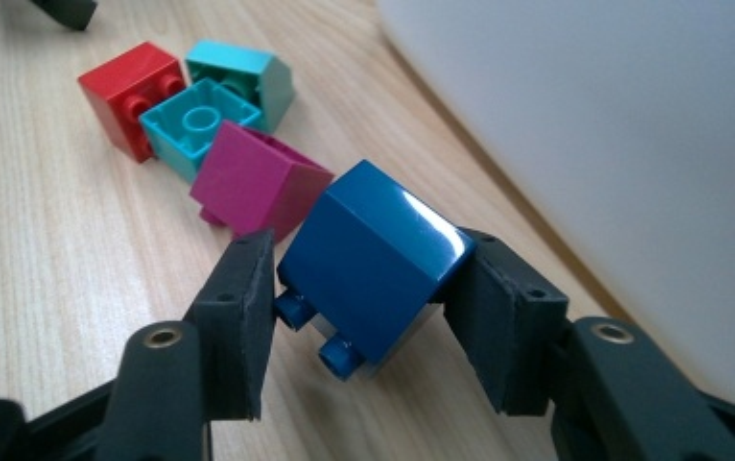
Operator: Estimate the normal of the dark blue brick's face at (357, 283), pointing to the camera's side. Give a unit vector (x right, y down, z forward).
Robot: (-0.38, 0.06, -0.92)
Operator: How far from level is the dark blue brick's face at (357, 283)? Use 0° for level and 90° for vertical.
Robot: 46°
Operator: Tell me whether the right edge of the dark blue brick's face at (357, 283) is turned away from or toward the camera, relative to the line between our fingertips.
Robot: toward
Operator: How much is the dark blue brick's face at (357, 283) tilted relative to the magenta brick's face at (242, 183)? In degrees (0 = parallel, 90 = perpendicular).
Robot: 4°
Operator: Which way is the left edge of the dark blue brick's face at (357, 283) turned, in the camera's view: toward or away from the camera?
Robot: away
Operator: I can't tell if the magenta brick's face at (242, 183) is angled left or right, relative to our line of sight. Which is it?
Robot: left
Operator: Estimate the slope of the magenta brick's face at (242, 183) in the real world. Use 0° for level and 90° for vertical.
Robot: 43°
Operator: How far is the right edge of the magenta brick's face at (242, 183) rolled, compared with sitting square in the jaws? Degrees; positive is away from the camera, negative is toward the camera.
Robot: -26
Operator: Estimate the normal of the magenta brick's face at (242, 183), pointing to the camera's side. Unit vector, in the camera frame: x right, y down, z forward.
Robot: (-0.35, 0.01, -0.94)
